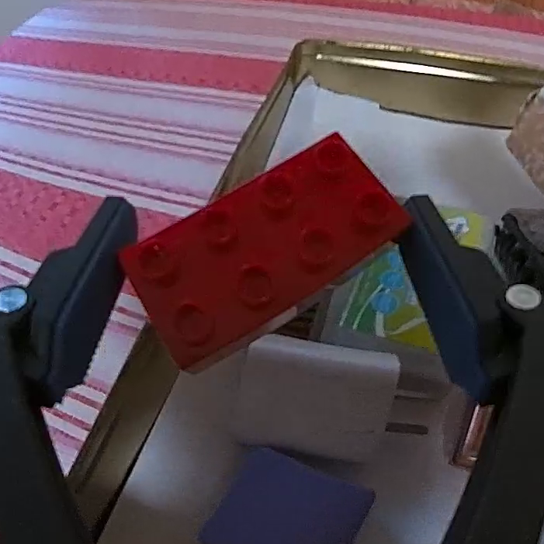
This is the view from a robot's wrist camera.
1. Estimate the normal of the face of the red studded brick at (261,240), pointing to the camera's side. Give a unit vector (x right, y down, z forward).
[0.05, -0.21, -0.98]
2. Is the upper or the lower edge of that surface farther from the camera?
The upper edge.
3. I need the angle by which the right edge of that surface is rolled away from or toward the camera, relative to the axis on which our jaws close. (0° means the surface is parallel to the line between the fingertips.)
1° away from the camera.
